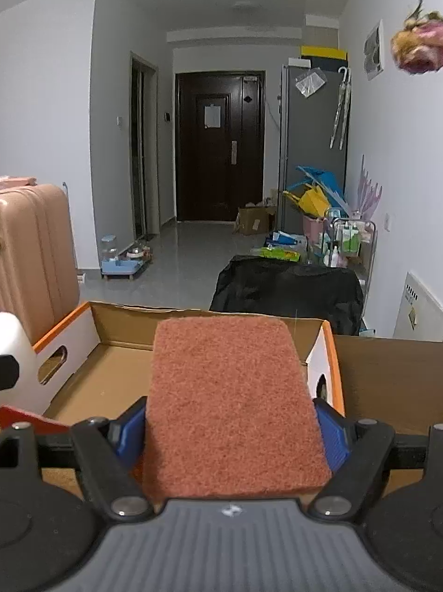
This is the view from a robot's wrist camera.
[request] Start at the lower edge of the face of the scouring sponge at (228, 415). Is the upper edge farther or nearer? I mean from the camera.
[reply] Farther.
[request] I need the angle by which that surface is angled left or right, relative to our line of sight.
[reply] Right by 3°.
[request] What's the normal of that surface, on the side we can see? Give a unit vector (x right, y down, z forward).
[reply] (0.03, -0.83, -0.56)
